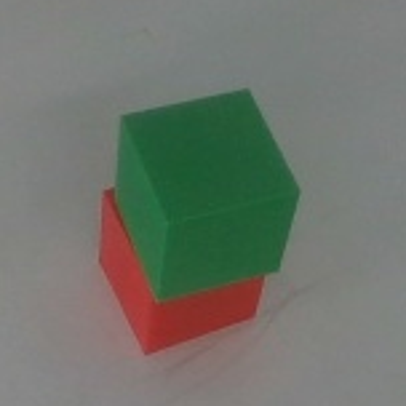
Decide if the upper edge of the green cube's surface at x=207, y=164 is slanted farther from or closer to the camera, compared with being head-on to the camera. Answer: farther
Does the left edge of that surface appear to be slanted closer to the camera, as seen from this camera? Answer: yes
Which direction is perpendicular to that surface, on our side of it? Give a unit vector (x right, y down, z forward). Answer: (0.12, -0.58, -0.81)
